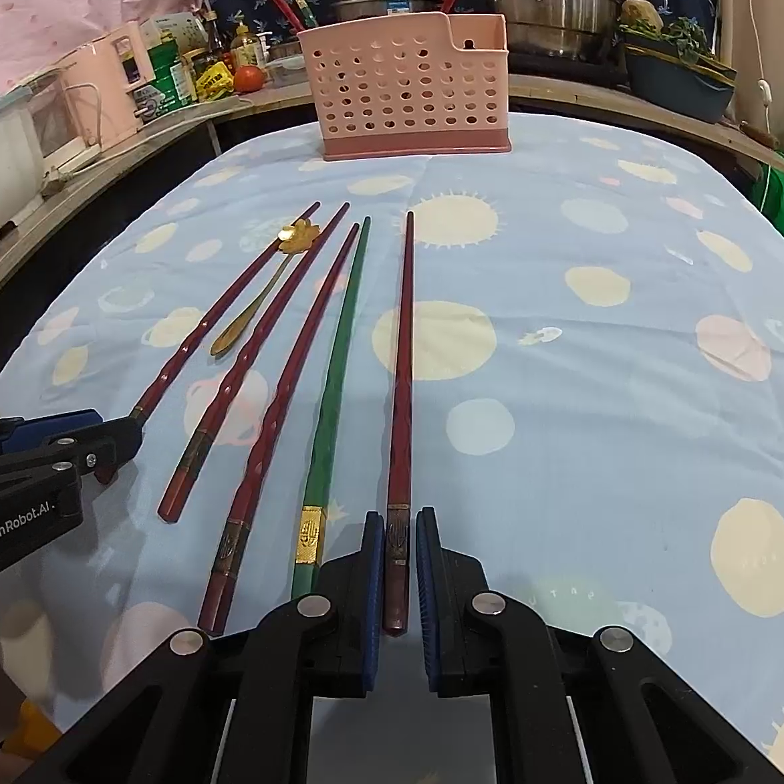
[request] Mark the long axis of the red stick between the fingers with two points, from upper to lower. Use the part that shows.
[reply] [409, 212] and [394, 635]
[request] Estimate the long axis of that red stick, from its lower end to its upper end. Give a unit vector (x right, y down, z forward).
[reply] x=0.05, y=-0.75, z=0.65
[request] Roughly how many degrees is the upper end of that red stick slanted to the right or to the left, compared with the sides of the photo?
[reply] 2 degrees to the right
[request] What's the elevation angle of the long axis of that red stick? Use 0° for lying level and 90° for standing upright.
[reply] 2 degrees
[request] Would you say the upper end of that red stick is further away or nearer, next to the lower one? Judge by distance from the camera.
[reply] Further away
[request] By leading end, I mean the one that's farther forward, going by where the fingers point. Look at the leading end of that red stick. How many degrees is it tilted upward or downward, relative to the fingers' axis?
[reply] 39 degrees upward
